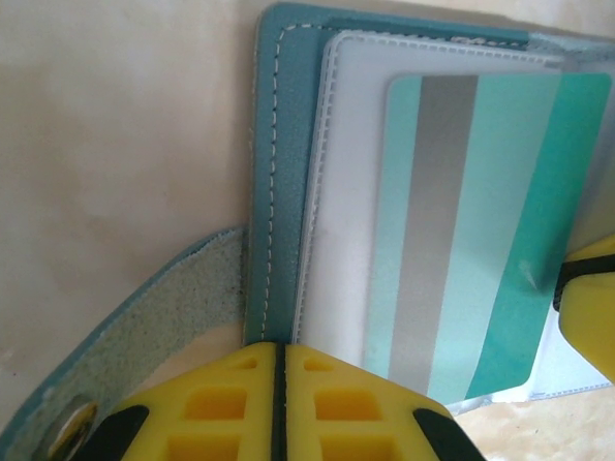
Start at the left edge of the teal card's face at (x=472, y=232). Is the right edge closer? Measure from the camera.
no
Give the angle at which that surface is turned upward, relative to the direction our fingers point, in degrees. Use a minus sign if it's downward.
7
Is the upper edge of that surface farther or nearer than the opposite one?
nearer
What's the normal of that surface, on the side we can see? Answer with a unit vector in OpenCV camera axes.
[0.35, 0.35, -0.87]
